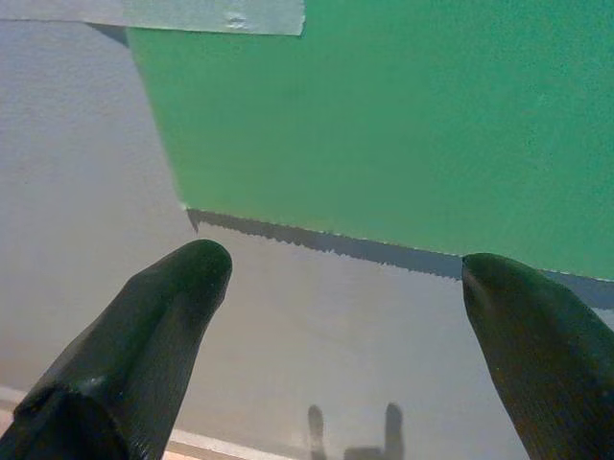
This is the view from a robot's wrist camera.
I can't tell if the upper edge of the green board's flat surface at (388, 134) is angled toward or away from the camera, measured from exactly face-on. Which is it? toward
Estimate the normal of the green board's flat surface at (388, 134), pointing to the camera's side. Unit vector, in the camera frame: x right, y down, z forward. [-0.21, 0.73, -0.65]
